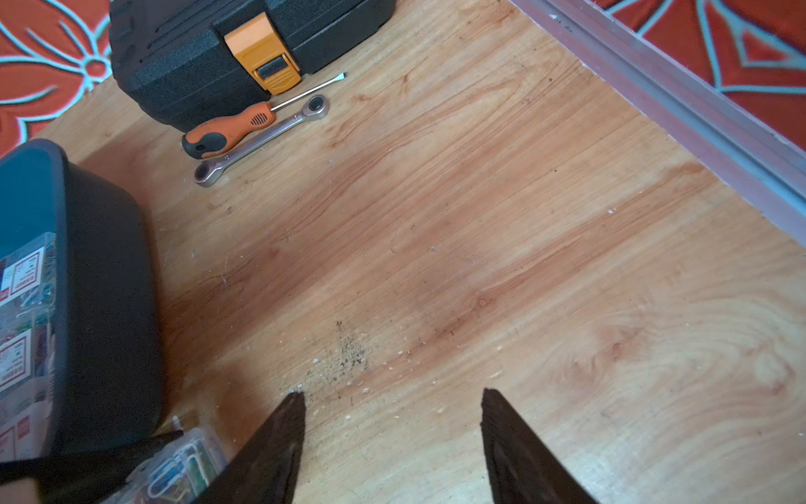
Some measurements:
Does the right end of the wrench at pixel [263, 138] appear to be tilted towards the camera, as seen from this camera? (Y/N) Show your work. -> Ends: right [328, 101]; left [193, 178]
Axis, left to right (right, down, forward): [0.91, -0.41, -0.09]
Result: Y
